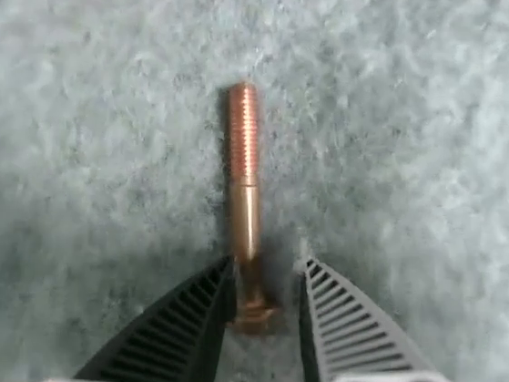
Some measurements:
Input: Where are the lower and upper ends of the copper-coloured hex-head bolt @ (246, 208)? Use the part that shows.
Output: (252, 333) and (240, 83)
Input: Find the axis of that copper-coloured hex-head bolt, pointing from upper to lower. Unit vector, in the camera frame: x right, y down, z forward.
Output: x=0.04, y=1.00, z=0.06
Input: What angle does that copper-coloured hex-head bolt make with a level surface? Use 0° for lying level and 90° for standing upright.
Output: 2 degrees.
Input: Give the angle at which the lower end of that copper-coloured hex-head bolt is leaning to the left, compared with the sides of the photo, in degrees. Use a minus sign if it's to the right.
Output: -3
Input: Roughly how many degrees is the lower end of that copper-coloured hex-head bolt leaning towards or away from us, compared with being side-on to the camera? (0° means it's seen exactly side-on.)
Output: 6 degrees away.
